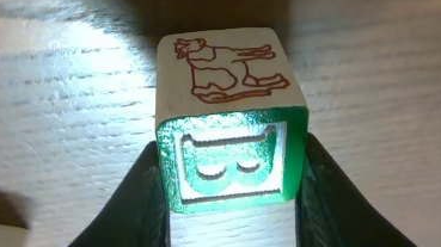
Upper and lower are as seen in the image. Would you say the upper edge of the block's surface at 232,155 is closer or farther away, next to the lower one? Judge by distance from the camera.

closer

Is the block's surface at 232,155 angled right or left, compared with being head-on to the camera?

right

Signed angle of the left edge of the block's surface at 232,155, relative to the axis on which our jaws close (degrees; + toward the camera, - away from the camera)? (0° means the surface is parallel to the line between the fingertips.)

6

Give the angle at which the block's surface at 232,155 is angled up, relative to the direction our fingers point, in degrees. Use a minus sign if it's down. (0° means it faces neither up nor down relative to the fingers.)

-1

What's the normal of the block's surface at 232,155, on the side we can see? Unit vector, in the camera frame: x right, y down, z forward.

[0.10, 0.63, -0.77]

